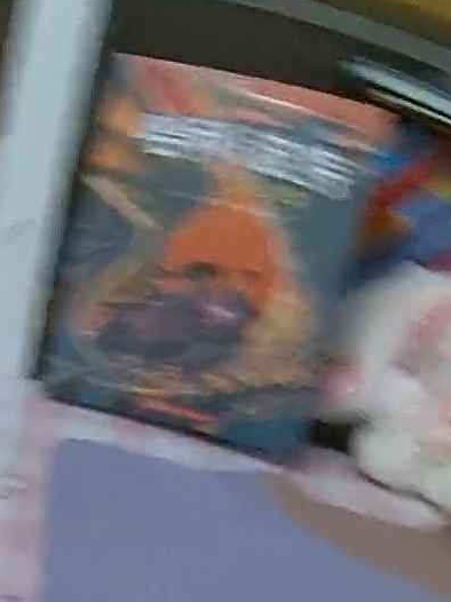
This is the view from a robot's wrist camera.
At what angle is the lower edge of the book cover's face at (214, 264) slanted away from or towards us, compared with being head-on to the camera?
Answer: 7 degrees towards us
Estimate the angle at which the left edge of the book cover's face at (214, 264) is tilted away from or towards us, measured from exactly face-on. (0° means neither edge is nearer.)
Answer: 6 degrees away from us
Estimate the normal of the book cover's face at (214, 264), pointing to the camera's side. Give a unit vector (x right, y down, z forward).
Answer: x=-0.08, y=-0.08, z=-0.99
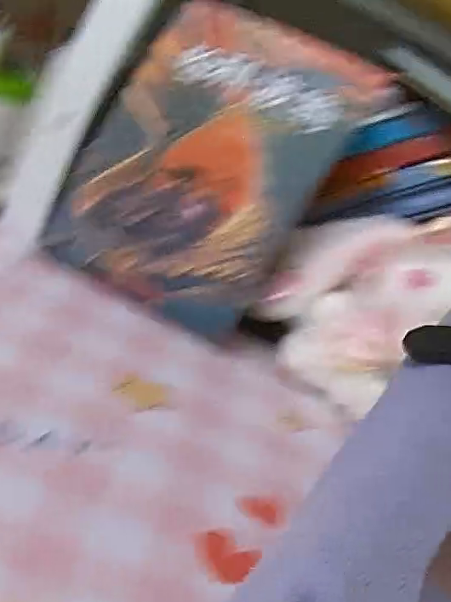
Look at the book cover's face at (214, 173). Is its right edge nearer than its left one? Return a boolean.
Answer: true
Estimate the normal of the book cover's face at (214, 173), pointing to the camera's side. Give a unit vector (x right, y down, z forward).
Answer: x=-0.19, y=-0.04, z=-0.98
